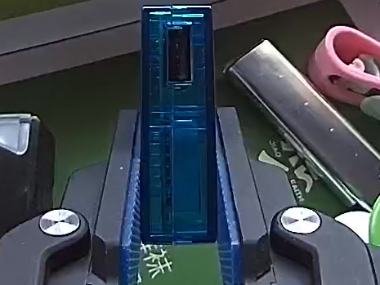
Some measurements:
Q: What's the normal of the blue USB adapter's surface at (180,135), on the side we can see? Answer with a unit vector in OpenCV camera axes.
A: [0.19, 0.07, -0.98]
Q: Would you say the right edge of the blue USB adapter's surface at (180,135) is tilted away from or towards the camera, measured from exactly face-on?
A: Away from the camera
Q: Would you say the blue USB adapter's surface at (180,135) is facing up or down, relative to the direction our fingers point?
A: Up
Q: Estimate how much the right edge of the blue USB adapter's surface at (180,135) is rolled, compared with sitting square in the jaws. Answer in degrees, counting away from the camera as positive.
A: 8
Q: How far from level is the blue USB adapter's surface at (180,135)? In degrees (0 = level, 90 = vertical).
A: 26°
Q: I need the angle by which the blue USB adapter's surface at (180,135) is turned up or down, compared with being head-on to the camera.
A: Down by 3°
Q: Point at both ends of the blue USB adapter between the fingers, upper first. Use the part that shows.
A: (177,6) and (181,243)
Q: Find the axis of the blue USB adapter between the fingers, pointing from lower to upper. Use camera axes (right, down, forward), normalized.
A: [-0.02, -1.00, -0.07]
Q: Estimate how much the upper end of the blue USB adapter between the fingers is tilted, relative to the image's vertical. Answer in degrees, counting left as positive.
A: 1
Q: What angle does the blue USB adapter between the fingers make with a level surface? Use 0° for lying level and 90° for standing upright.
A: 25°
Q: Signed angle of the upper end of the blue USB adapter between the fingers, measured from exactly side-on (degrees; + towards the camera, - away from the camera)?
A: 2
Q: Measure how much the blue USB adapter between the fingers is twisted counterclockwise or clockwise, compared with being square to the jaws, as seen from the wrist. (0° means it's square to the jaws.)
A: Counterclockwise by 1°
